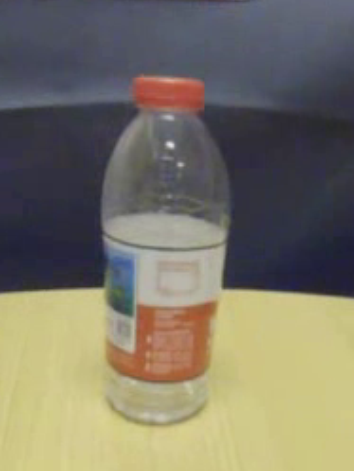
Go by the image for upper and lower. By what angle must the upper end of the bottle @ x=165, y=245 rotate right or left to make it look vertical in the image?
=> turn it 2 deg left
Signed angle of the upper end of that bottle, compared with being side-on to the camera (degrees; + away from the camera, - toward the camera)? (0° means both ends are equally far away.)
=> -16
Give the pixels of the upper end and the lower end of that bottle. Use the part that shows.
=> x=167, y=76 and x=154, y=423
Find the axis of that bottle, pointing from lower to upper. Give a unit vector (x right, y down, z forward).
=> (0.06, -0.97, -0.22)
